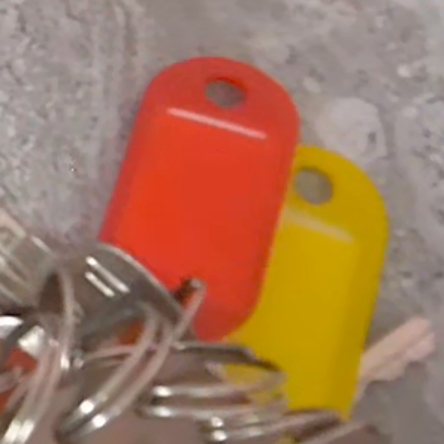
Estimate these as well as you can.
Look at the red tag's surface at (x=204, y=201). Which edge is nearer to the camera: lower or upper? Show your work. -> Normal (right, down, forward): (0.23, -0.17, -0.96)
Result: lower
